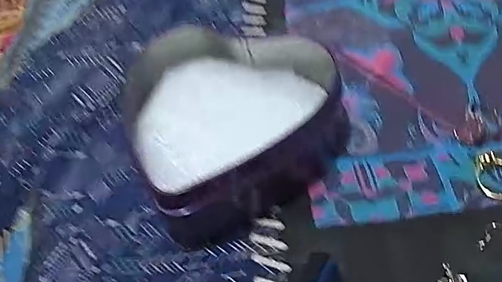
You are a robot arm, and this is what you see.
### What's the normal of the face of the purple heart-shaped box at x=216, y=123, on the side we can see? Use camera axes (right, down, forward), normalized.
x=-0.18, y=-0.67, z=-0.72

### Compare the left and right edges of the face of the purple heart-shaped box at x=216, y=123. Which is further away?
the left edge

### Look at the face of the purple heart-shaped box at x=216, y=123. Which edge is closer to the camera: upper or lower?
the lower edge

